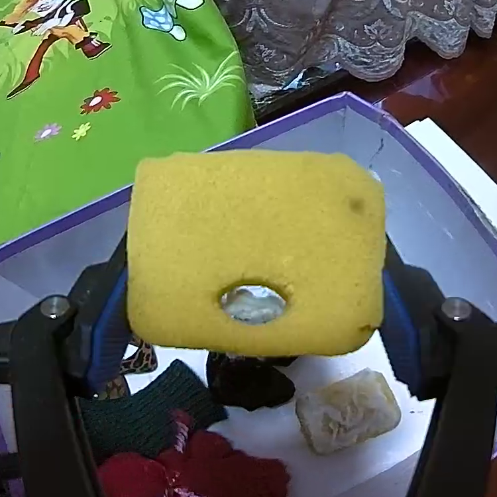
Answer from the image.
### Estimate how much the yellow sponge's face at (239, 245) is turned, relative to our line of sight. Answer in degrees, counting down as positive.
-9

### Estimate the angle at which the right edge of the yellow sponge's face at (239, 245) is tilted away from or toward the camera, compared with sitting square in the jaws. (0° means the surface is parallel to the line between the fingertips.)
3 degrees toward the camera.

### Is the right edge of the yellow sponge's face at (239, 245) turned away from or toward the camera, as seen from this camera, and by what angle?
6 degrees toward the camera.

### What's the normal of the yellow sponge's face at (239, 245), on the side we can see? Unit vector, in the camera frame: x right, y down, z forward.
x=-0.08, y=-0.15, z=-0.99

